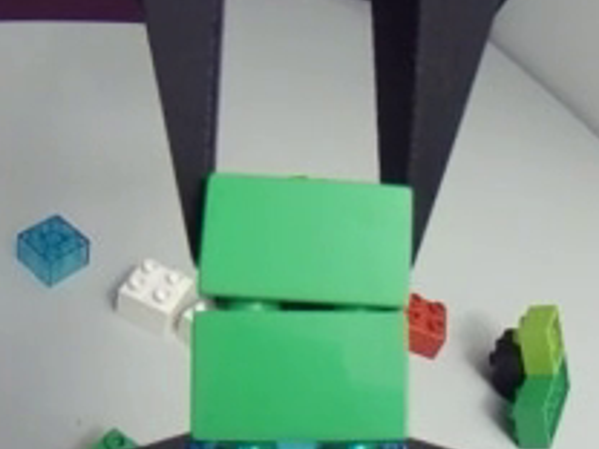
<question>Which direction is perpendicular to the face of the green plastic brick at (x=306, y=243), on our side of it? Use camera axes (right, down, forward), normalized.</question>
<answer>(0.07, -0.20, -0.98)</answer>
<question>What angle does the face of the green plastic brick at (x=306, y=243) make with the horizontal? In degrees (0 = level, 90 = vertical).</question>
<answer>42°.</answer>
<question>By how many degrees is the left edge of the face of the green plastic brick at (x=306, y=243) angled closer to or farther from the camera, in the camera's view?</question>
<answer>Closer by 5°.</answer>
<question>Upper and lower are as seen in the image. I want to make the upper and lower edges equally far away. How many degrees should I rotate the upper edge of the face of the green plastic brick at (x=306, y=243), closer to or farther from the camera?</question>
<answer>Turn it closer to the camera by 10°.</answer>
